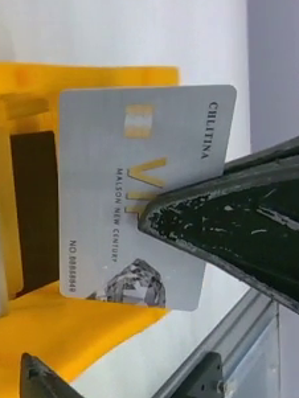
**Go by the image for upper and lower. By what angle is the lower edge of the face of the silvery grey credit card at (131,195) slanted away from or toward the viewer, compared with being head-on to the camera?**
18 deg away from the viewer.

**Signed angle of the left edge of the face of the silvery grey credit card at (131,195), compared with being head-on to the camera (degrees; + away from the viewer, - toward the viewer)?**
6

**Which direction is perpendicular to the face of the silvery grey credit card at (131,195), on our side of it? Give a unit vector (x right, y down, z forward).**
(-0.07, 0.32, -0.94)

